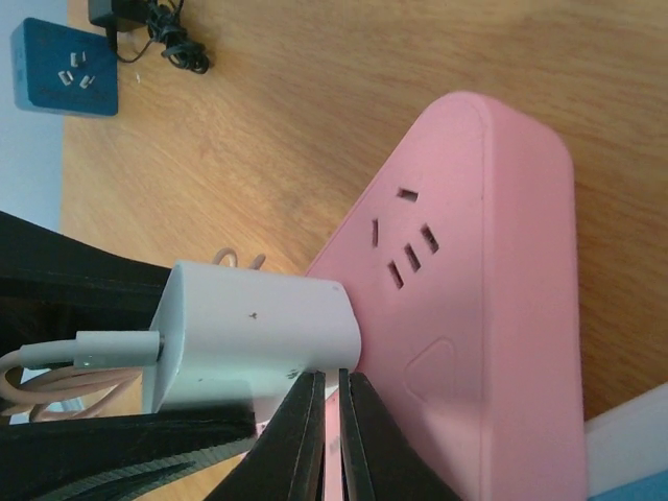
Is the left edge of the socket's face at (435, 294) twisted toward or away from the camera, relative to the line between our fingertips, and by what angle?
away by 55°

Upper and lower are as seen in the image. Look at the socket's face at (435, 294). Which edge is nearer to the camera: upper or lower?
lower

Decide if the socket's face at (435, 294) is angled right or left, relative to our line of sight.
left

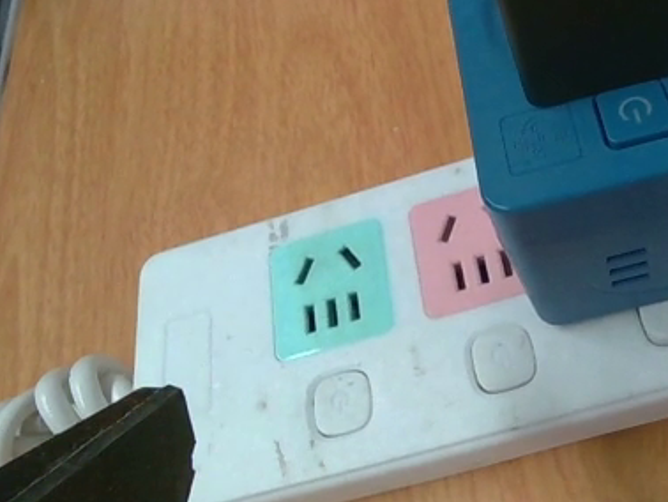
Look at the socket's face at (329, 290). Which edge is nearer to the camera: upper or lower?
lower

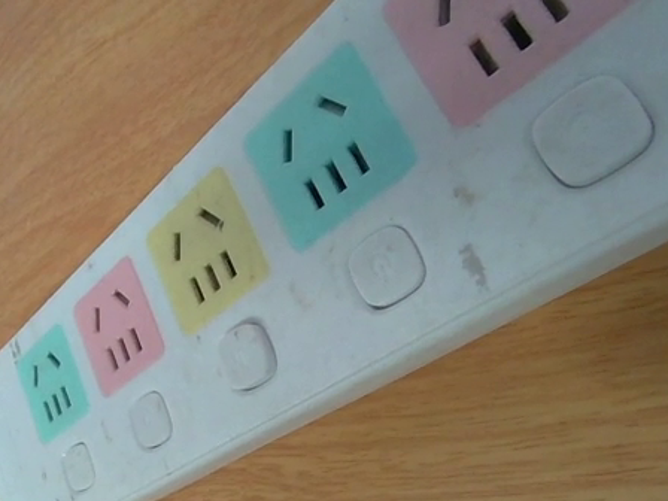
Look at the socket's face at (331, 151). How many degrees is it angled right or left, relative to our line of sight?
left by 31°

